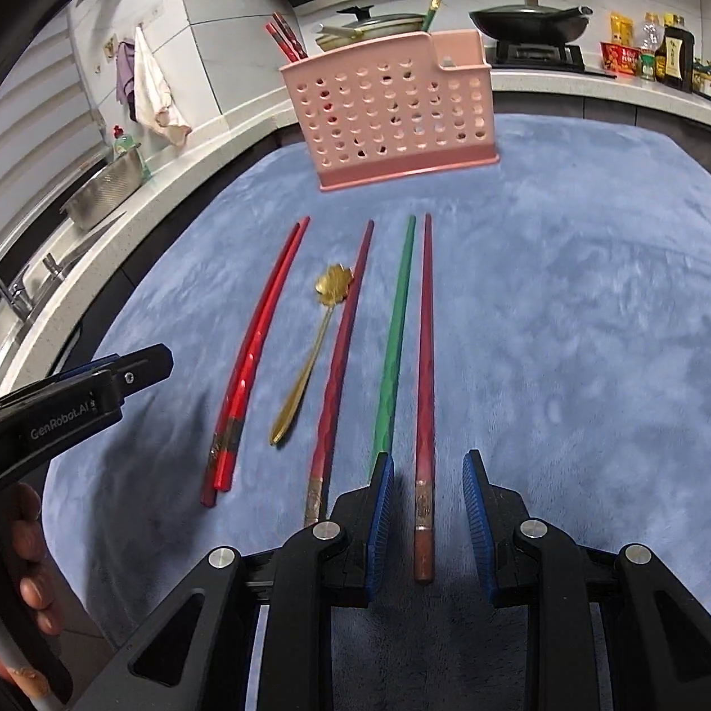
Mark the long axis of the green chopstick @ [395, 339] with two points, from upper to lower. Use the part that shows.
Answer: [413, 215] and [380, 464]
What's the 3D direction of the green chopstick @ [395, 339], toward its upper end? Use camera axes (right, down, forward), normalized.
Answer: [0.16, -0.78, 0.60]
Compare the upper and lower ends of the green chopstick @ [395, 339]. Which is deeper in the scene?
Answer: the upper end
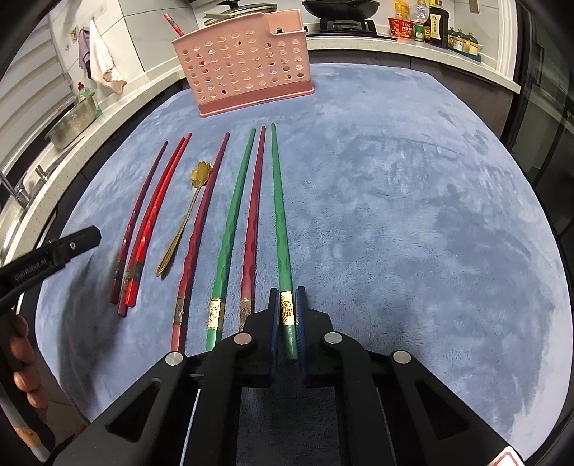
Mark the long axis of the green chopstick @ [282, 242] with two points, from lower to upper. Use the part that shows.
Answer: [292, 360] and [273, 123]
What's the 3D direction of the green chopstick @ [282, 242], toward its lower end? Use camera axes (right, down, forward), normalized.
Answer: [0.08, 0.80, -0.59]
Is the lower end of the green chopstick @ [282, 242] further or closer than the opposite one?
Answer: closer
